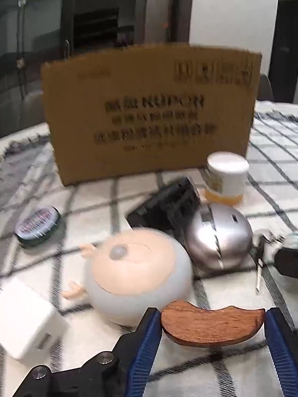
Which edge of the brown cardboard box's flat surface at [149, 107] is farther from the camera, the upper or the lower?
lower
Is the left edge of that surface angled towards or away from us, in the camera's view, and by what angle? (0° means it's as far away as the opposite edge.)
towards by 2°
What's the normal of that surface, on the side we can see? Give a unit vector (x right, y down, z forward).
(0.07, 0.57, -0.82)
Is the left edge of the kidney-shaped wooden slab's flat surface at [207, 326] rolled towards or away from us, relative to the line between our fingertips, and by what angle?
towards by 6°
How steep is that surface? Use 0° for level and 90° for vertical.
3°
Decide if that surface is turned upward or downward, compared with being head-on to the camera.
up
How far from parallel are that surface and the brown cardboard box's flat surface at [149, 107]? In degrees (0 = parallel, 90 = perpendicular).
89°
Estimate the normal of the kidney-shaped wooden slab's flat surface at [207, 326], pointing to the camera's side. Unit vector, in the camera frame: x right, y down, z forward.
(-0.06, -0.81, -0.59)
